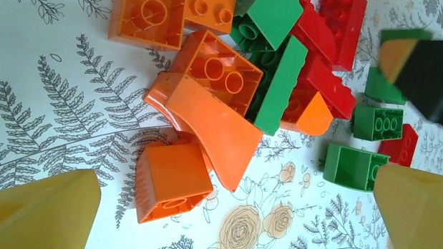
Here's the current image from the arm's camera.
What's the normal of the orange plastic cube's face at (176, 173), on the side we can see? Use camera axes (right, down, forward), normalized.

x=0.45, y=-0.50, z=-0.74

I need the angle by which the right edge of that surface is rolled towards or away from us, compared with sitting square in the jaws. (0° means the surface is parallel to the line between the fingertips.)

30 deg away

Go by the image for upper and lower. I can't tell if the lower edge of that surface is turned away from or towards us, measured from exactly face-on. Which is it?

Towards

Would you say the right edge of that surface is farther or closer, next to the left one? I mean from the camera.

Farther

